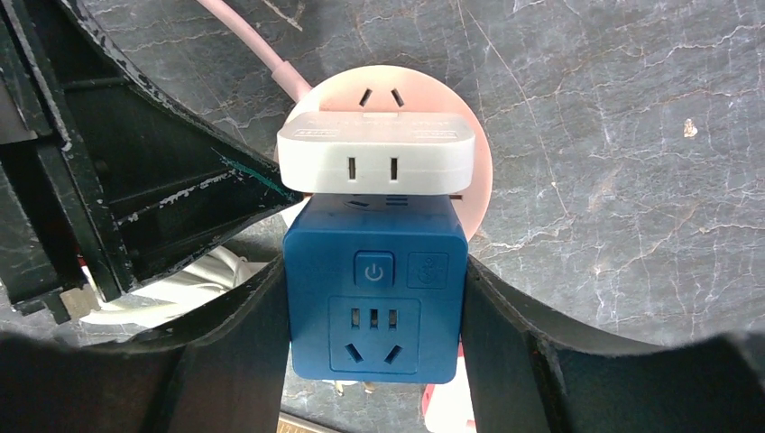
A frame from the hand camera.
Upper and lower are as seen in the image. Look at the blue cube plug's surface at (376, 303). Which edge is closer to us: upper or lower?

The upper edge.

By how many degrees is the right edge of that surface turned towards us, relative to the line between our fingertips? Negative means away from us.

3

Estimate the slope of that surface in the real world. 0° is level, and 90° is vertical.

2 degrees.

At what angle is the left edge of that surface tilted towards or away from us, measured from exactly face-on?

Away from us by 4 degrees.

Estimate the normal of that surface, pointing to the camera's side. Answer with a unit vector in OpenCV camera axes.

x=-0.05, y=0.28, z=-0.96

